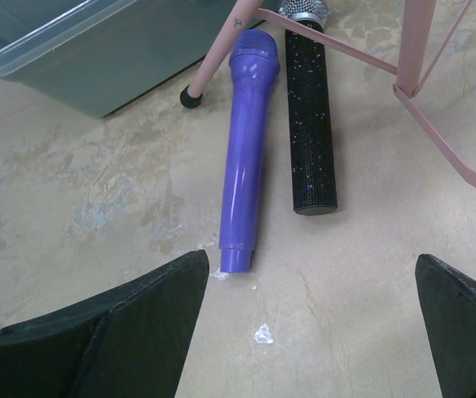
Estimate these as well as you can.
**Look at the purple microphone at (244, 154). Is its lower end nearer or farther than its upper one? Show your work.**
Ends: lower (234, 272); upper (255, 29)
Axis, upper to lower (right, down, forward): (-0.08, 0.98, -0.17)
Result: nearer

